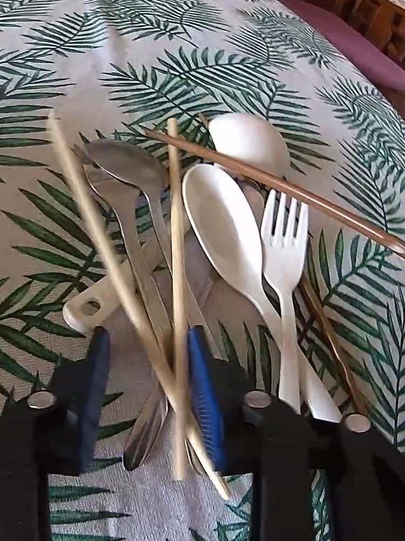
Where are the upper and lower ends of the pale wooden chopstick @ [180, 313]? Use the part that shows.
[173, 145] and [181, 479]
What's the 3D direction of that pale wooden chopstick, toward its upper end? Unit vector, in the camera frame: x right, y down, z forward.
x=-0.06, y=-0.92, z=0.38
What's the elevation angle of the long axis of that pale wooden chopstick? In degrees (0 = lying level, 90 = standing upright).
4 degrees.
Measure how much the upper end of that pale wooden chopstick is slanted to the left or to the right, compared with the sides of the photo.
Left by 2 degrees.
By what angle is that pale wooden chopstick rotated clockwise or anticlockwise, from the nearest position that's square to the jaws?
0 degrees.
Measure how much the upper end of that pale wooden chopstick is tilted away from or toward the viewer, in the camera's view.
Away by 20 degrees.
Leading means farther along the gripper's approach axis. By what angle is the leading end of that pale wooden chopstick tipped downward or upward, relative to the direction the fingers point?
Up by 49 degrees.
